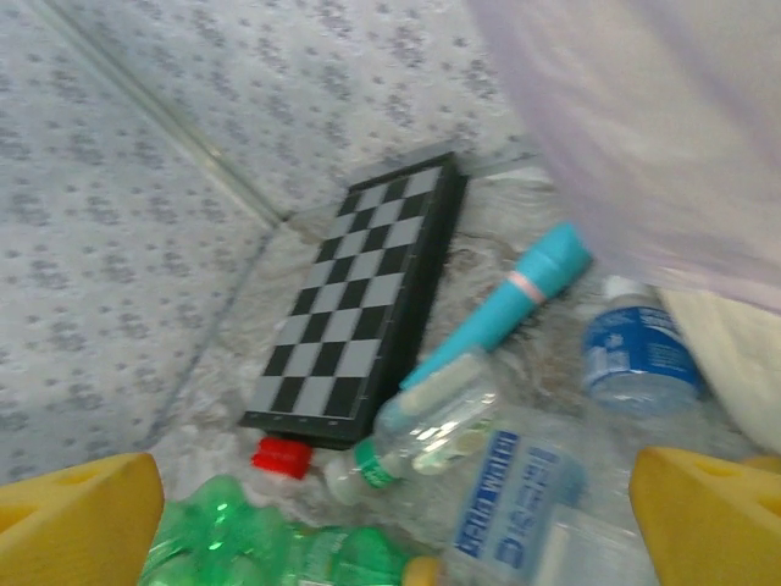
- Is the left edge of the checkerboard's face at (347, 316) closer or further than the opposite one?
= further
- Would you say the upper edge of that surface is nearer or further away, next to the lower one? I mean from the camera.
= further away
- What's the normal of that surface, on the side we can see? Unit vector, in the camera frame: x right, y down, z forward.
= (-0.56, -0.56, -0.60)
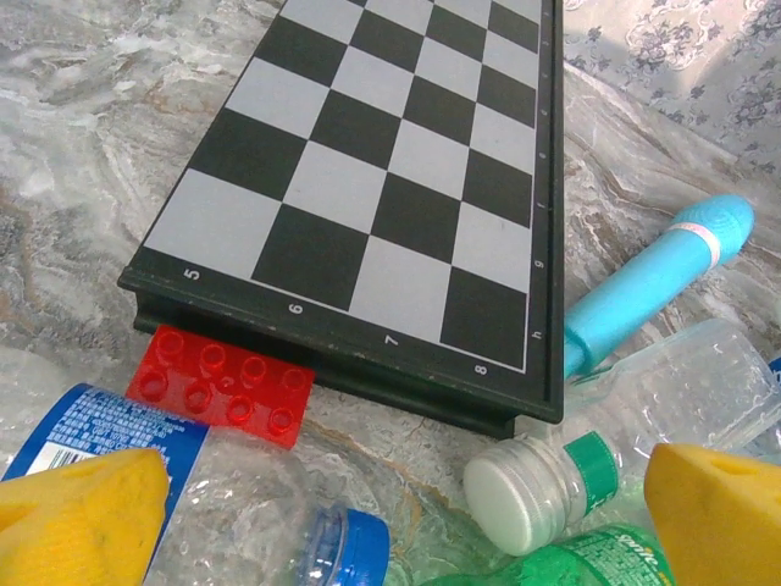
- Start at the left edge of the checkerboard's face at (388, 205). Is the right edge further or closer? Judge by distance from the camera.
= further
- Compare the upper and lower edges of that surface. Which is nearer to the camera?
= lower
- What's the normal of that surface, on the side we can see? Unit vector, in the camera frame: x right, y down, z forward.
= (0.32, -0.44, -0.84)
